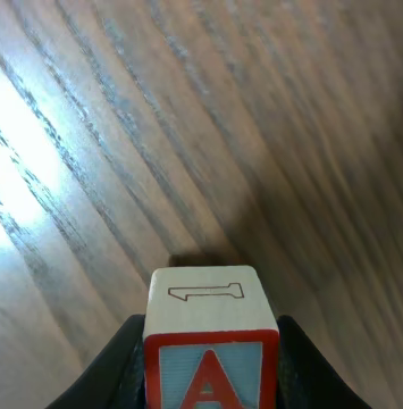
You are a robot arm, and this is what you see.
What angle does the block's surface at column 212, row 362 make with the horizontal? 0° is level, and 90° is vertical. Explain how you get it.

Normal (right, down, forward): [0.06, 0.25, -0.97]
Up: [0.02, 0.31, -0.95]
Result: 4°

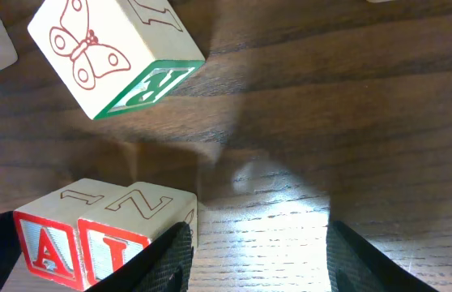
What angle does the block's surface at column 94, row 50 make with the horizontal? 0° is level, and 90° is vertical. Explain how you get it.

Normal (right, down, forward): [-0.38, 0.28, -0.88]
Up: [-0.38, 0.29, -0.88]
Result: 0°

